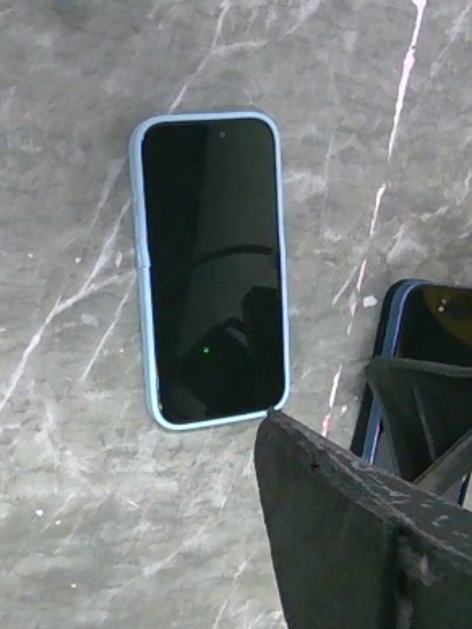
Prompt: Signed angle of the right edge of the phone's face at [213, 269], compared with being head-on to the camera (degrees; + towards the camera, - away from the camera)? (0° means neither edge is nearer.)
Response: -25

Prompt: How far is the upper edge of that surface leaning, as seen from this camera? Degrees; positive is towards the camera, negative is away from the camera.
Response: 3

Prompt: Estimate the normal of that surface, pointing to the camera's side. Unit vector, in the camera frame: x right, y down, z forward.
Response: (0.45, 0.11, -0.89)

